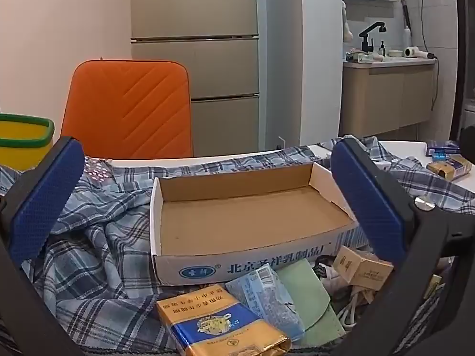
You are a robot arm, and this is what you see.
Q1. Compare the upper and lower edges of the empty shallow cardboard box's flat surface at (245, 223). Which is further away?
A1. Upper.

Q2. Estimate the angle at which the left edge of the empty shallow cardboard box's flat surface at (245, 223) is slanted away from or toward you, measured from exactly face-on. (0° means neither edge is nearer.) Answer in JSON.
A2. {"direction": "toward", "degrees": 3}

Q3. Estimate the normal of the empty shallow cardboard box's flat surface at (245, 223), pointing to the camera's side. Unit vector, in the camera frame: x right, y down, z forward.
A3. (0.02, -0.90, -0.43)

